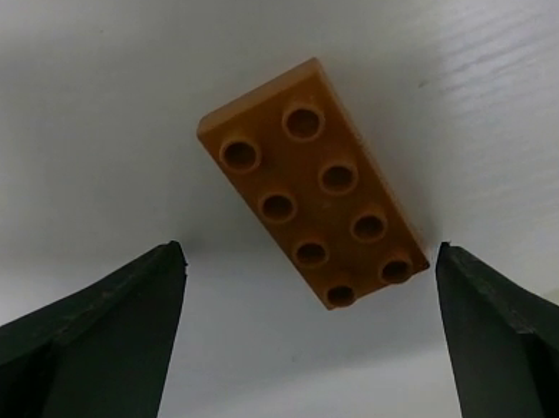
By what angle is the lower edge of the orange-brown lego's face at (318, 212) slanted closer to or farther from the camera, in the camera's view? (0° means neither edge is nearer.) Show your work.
Normal (right, down, forward): x=0.00, y=0.54, z=-0.84
Result: farther from the camera by 33°
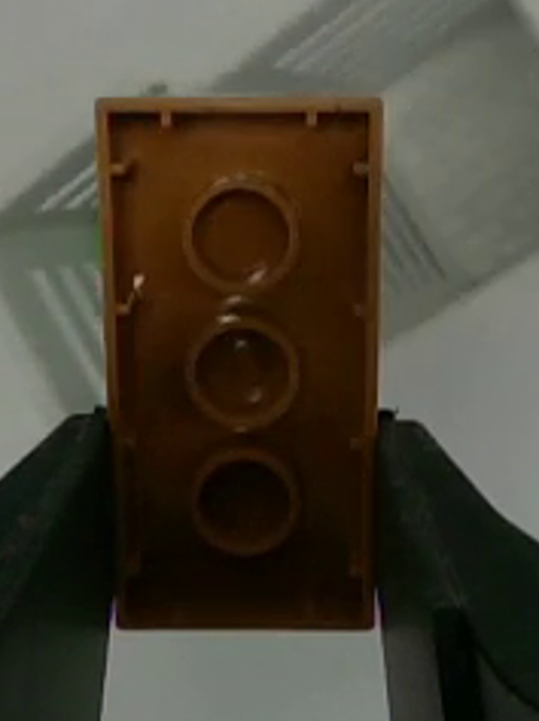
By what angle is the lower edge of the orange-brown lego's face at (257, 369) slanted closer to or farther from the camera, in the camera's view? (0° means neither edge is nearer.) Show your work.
Normal (right, down, forward): x=-0.04, y=0.19, z=-0.98
Result: farther from the camera by 11°
